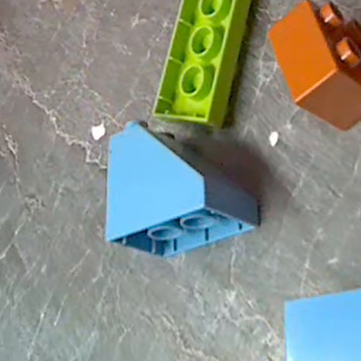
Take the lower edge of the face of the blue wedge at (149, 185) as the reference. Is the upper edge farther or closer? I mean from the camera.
Farther
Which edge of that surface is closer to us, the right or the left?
Right
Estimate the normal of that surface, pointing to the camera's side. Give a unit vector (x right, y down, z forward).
(-0.66, -0.24, -0.71)
